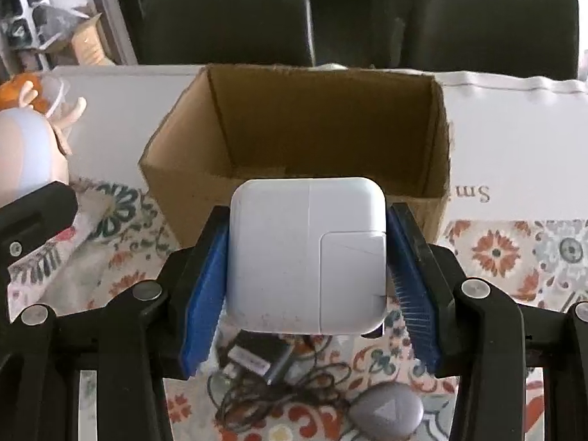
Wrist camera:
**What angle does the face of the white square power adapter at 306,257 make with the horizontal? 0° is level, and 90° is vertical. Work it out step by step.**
Normal (right, down, forward): (-0.15, -0.15, -0.98)
Up: (-0.11, -0.60, -0.79)
Result: 28 degrees

